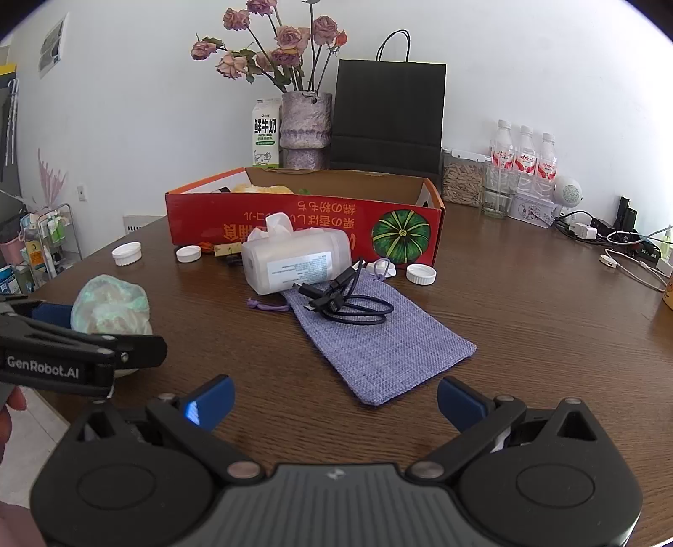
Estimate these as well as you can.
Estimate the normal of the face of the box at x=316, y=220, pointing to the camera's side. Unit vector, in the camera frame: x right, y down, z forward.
[-0.19, 0.47, -0.86]
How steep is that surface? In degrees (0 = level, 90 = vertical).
88°
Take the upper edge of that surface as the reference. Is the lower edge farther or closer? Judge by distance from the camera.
farther
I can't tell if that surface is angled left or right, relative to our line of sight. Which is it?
left
